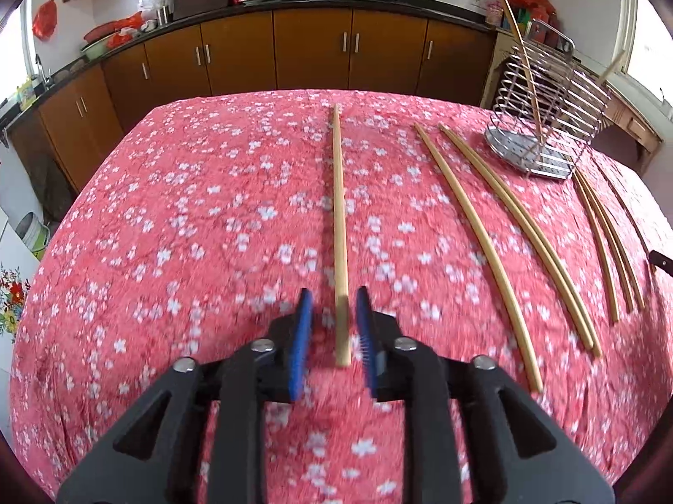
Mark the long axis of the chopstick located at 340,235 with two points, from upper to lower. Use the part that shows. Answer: 336,104 and 343,366
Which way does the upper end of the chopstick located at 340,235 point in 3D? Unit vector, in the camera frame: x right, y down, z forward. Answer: x=-0.01, y=-0.83, z=0.56
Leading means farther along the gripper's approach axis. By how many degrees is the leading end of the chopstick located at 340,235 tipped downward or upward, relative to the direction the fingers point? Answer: 36° upward.
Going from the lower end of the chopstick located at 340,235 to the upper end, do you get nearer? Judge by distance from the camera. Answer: No.
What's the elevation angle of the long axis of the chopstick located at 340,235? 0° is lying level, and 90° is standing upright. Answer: 0°.
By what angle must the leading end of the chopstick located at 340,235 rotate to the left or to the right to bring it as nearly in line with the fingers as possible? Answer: 0°.
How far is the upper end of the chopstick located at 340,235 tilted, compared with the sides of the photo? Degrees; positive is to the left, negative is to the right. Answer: 2
